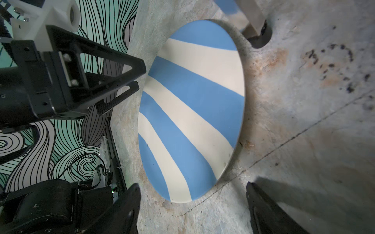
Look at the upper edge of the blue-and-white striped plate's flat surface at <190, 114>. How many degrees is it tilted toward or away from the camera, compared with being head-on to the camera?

10 degrees away

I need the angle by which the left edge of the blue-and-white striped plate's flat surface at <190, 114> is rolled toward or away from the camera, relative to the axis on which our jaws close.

46 degrees away

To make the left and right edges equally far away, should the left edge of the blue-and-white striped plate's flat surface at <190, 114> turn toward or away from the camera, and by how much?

turn it 47 degrees toward the camera

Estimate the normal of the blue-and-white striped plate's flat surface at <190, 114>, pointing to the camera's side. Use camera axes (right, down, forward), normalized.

x=-0.74, y=-0.11, z=-0.66

